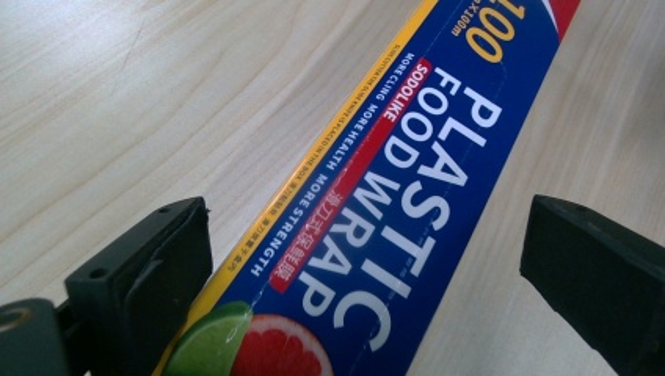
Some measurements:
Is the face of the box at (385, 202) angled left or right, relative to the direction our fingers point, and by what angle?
11° right
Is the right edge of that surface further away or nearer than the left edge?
Further away
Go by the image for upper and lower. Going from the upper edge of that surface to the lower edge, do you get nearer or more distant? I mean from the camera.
Nearer
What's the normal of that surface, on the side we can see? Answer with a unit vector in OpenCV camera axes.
(0.16, -0.31, -0.94)
